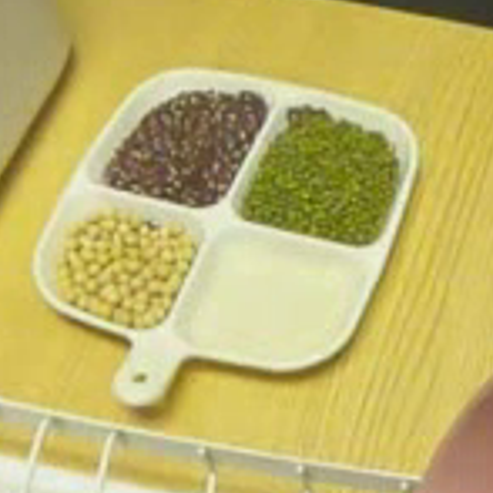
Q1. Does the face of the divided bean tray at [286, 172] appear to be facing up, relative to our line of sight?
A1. yes

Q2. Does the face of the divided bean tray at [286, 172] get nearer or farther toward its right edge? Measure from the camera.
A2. nearer

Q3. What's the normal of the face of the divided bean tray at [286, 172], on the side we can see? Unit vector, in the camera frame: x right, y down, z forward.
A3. (-0.18, -0.60, -0.78)

